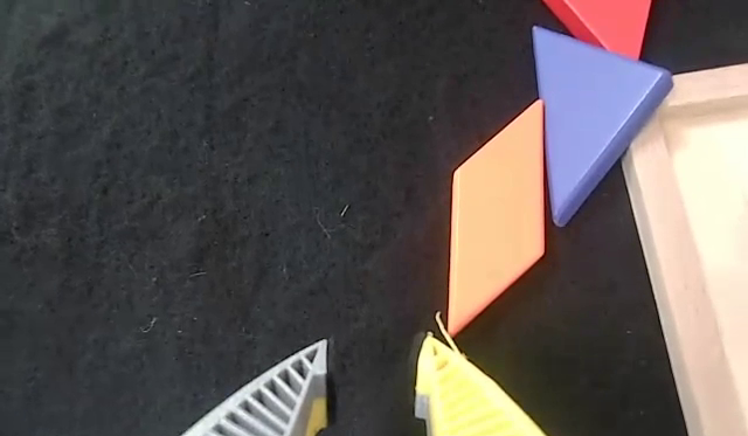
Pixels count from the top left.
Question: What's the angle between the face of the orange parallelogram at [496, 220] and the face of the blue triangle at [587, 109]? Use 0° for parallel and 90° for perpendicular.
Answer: 16 degrees

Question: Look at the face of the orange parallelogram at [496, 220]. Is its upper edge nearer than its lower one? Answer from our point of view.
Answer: No

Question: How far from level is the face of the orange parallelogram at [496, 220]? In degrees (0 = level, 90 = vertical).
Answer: 18 degrees

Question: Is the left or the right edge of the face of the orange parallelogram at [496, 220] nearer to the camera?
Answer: Right

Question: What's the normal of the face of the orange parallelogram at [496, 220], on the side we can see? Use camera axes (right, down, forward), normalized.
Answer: [-0.44, -0.35, -0.83]

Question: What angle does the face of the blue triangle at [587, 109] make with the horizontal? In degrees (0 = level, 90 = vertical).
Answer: 35 degrees

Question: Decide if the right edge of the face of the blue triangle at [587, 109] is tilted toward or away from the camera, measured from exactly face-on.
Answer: Toward

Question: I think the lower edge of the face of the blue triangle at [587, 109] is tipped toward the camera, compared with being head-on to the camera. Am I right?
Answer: Yes

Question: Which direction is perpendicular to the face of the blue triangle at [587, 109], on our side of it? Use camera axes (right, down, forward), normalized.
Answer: [-0.67, -0.30, -0.68]

